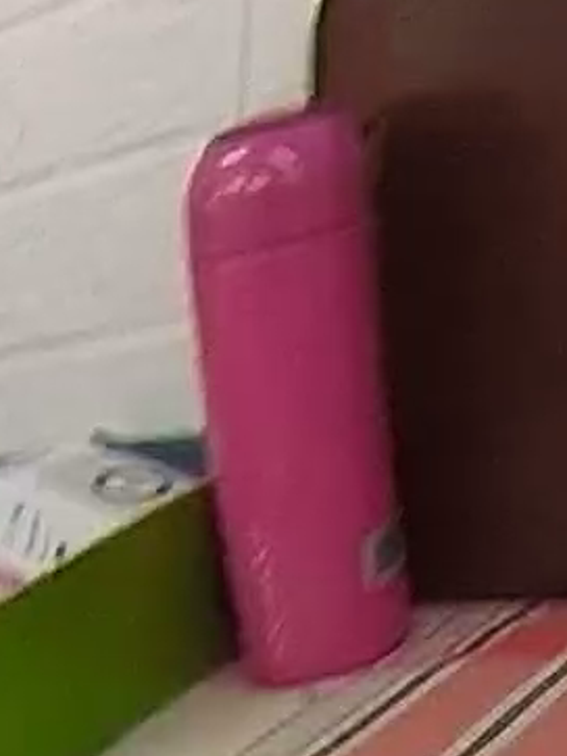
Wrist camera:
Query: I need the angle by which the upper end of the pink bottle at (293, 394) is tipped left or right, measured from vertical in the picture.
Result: 3° left.
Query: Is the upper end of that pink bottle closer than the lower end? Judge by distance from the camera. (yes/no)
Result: Yes.
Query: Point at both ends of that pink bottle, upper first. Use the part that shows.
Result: (291, 111) and (320, 678)
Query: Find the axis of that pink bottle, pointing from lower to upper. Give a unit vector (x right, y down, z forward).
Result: x=-0.14, y=-0.98, z=-0.16
